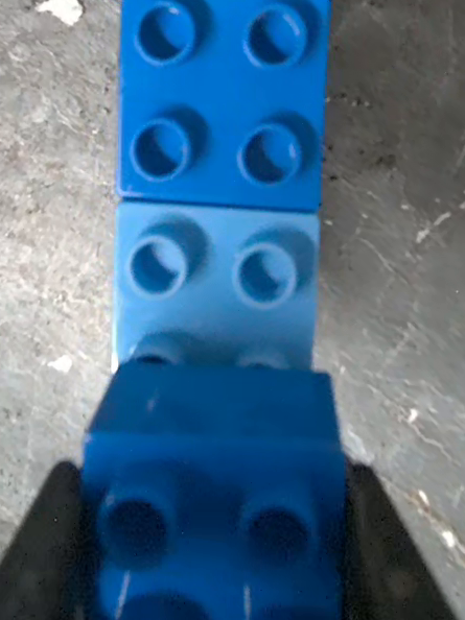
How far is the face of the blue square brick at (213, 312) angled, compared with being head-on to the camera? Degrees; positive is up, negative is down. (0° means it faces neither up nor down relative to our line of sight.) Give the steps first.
Normal (right, down, forward): x=-0.06, y=0.34, z=-0.94
Result: -20
